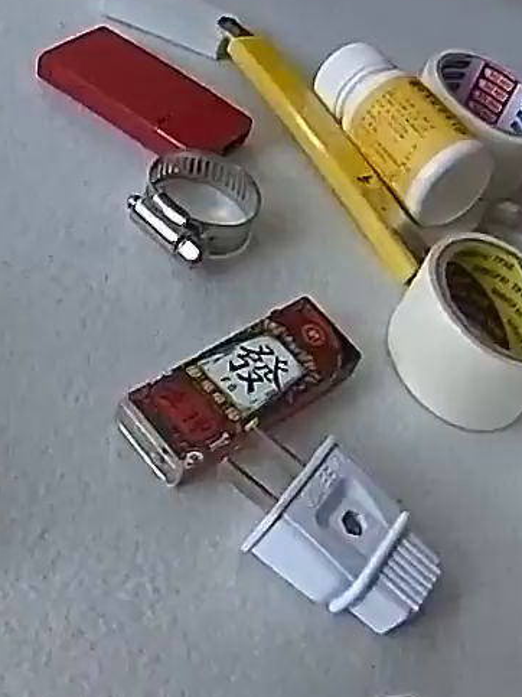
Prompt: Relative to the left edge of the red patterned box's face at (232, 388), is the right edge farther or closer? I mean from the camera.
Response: farther

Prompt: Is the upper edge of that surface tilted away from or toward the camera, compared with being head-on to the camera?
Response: away

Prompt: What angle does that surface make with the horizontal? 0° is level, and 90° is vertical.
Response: 1 degree

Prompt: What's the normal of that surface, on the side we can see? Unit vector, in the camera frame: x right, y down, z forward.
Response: [0.31, -0.59, -0.75]

